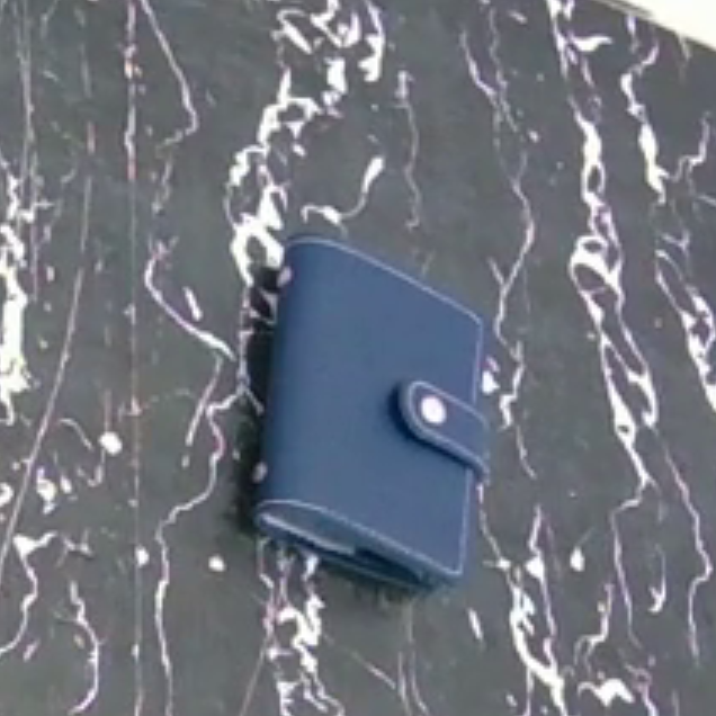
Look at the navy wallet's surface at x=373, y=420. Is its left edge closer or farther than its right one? Closer
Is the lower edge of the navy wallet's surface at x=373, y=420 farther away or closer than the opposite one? Closer
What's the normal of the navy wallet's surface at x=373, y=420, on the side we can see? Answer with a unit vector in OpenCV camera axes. x=0.59, y=-0.45, z=-0.67
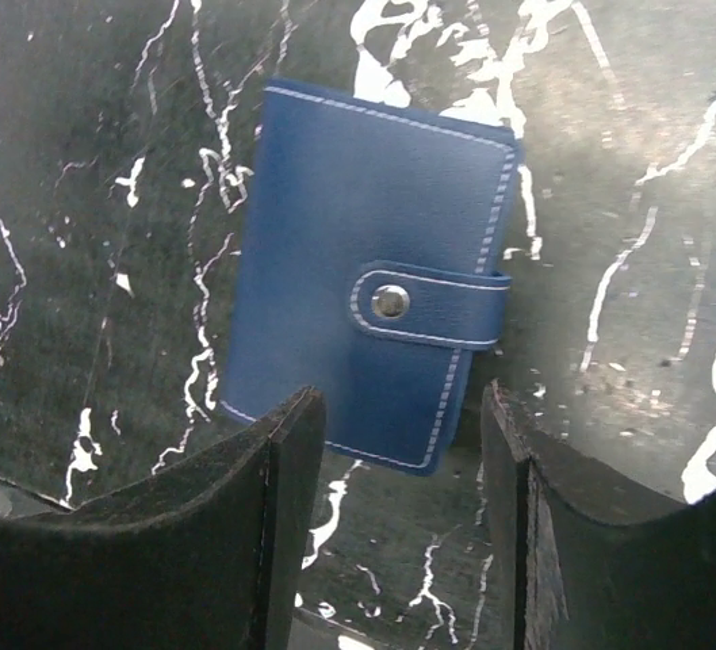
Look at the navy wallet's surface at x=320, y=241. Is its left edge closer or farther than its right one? Farther
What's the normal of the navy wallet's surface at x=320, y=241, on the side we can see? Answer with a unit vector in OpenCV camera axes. x=-0.27, y=0.20, z=-0.94
